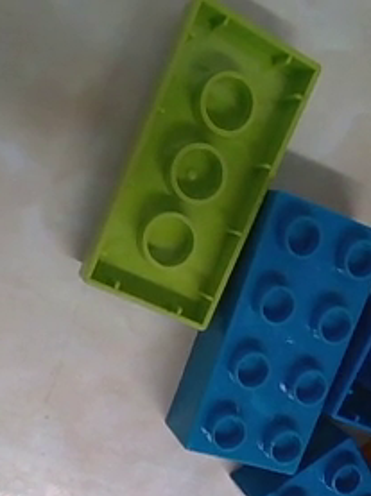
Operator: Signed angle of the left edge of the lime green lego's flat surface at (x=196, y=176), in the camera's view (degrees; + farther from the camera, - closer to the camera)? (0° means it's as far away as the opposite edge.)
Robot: -17
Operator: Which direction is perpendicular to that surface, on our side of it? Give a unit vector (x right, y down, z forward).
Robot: [0.27, 0.10, -0.96]
